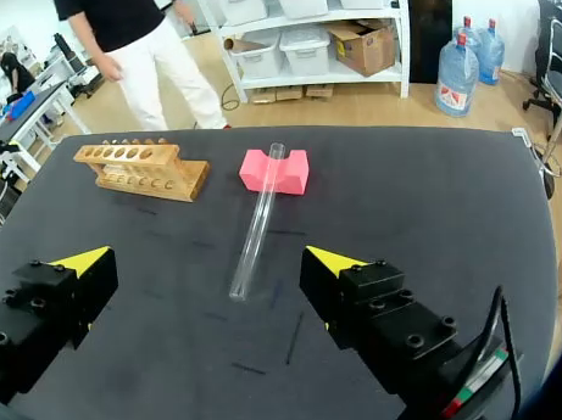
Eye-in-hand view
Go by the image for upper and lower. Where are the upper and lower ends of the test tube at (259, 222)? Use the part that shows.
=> (279, 143) and (236, 300)
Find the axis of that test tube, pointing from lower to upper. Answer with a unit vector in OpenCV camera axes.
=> [0.21, -0.93, 0.31]
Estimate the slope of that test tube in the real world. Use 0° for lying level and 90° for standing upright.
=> 10°.
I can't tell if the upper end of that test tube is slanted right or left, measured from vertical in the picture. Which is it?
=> Right.
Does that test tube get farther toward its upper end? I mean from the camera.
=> Yep.
